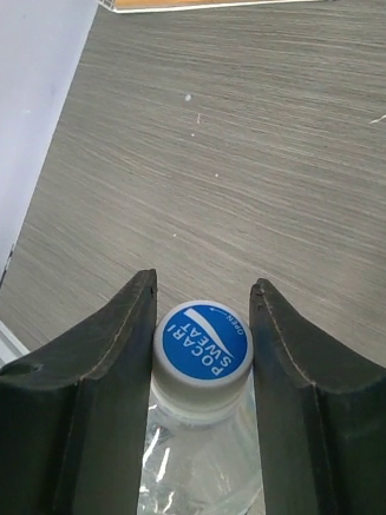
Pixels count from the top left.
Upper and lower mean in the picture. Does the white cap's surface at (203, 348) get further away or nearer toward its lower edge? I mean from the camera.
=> Nearer
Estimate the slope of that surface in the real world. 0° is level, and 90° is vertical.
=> 51°
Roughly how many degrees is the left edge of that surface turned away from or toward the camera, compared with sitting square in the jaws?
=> 5° toward the camera
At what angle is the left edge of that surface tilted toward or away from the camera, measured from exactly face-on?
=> 5° toward the camera
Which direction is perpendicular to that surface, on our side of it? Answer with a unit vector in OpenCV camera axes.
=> [0.07, -0.62, -0.78]
